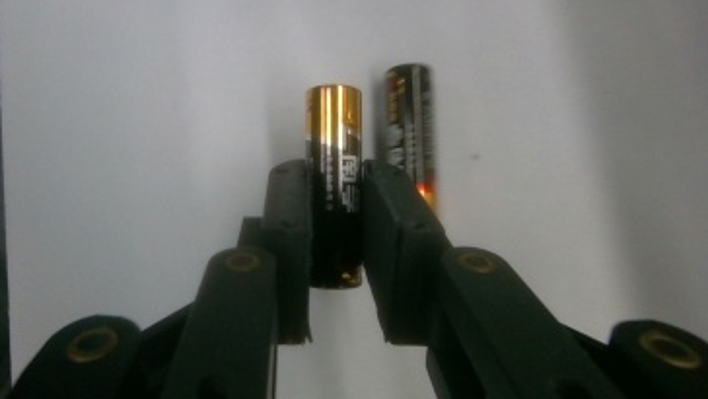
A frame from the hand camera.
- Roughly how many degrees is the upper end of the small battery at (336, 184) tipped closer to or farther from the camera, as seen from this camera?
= closer by 4 degrees
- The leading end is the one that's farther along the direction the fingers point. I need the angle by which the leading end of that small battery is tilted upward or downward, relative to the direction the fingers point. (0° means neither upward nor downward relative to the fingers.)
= up by 73 degrees
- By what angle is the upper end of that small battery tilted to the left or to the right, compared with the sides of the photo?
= left by 1 degree
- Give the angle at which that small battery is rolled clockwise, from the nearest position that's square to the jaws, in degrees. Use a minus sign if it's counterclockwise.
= -2
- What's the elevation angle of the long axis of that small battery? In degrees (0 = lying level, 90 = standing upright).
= 9 degrees
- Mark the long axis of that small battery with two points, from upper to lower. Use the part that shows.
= (334, 84) and (339, 287)
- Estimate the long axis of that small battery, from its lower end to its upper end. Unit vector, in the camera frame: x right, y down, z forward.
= x=-0.02, y=-0.99, z=-0.11
